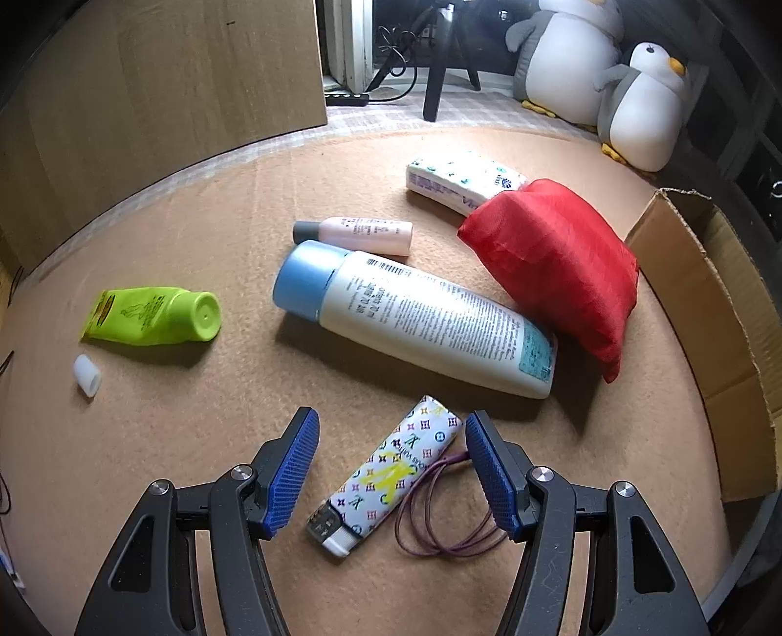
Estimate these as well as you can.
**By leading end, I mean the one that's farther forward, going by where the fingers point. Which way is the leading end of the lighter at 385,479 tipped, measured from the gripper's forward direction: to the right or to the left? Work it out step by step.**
Ends: upper 445,407; lower 320,546
Axis, lower to upper (right, down, forward): x=0.65, y=-0.67, z=0.37
Fingers: x=-0.01, y=-0.21, z=0.98
Result: Right.

